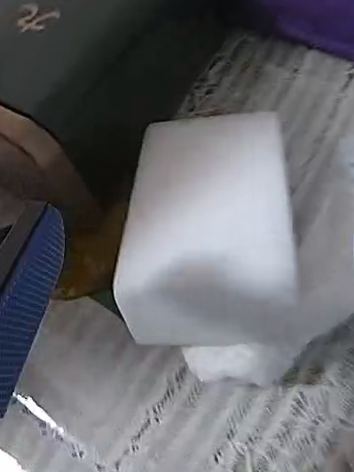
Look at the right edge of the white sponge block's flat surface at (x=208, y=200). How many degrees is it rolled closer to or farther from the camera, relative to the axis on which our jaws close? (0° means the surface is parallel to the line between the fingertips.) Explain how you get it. Normal (right, down, forward): x=-0.23, y=-0.63, z=-0.74
Line between the fingertips: x=1.00, y=0.01, z=-0.06
Result: 11 deg closer to the camera
